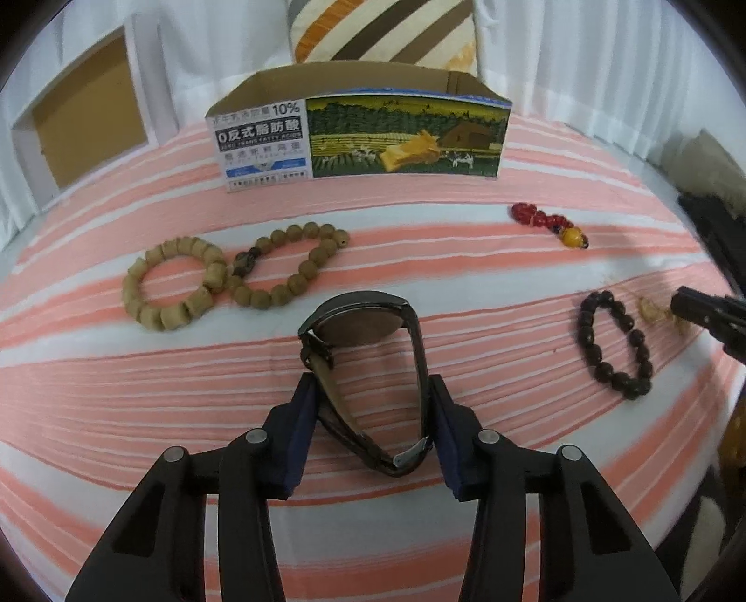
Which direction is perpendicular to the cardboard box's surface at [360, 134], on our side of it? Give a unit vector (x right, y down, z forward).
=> [0.12, 0.80, -0.59]
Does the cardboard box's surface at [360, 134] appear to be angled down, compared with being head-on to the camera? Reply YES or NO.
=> YES
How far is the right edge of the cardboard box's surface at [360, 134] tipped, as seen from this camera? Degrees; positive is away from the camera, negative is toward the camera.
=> 5
